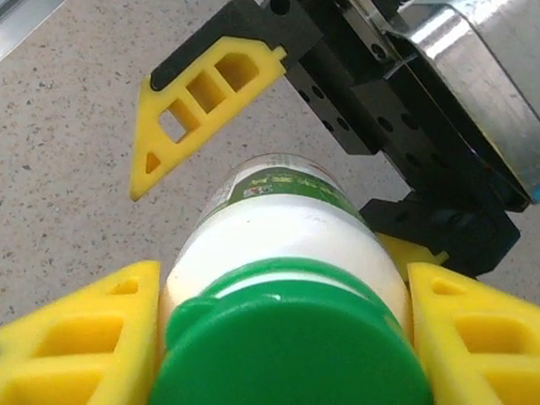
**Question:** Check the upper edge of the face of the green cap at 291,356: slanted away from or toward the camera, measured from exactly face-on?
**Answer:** Toward

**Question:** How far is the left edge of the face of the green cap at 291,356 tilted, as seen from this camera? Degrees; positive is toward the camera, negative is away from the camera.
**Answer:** 3

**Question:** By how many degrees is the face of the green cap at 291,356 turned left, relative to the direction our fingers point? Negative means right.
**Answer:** -3

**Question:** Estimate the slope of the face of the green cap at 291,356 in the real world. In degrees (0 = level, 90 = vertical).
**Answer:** 35 degrees

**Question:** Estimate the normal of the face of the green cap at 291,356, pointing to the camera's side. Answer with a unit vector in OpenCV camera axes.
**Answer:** (0.00, 0.14, -0.99)

